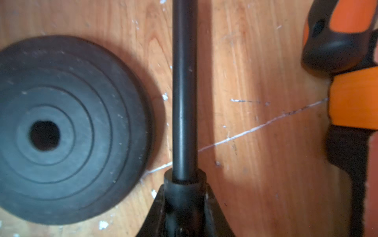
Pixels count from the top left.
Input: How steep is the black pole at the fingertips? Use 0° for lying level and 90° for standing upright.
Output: 4°
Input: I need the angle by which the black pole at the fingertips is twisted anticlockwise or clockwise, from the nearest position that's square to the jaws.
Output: 0°
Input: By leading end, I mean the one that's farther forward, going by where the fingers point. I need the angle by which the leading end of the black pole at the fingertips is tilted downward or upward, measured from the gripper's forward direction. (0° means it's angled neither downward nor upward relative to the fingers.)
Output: upward by 62°
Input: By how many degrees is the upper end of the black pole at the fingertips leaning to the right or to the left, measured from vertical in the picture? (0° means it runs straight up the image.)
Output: 0°
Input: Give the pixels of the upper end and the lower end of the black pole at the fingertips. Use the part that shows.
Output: x=184, y=0 and x=183, y=183
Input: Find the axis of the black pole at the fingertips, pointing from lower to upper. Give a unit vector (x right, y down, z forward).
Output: x=0.01, y=-1.00, z=0.00
